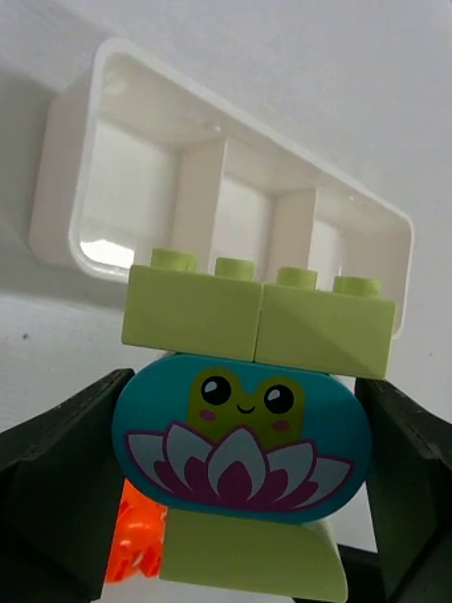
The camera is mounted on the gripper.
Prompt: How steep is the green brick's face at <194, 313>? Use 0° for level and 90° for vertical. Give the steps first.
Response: Normal (right, down, forward): [-0.11, 0.04, -0.99]
Up: [0.69, 0.04, -0.72]
Result: 50°

